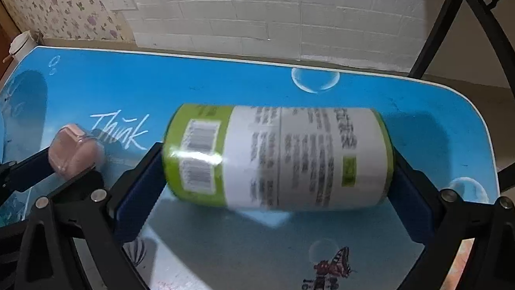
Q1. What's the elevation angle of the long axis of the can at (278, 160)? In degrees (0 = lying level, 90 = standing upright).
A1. 3 degrees.

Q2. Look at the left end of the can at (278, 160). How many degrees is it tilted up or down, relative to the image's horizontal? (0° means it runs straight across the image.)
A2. 6 degrees up.

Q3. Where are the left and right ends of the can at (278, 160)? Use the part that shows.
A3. (163, 142) and (393, 164)

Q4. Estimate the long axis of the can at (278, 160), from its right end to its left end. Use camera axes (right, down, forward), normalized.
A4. x=-0.99, y=-0.11, z=0.11

